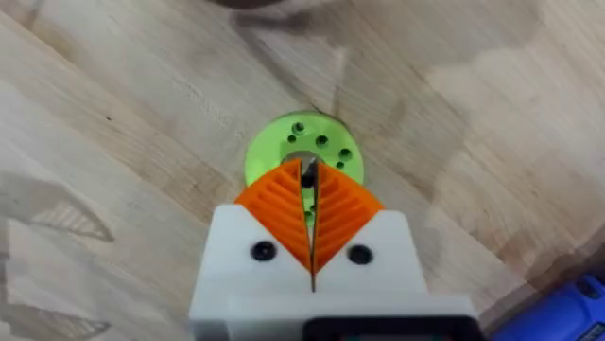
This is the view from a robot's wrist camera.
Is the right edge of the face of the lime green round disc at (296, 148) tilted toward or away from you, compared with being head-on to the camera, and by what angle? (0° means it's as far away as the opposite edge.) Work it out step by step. Normal (right, down, forward): [-0.09, 0.28, -0.96]
Result: toward by 6 degrees
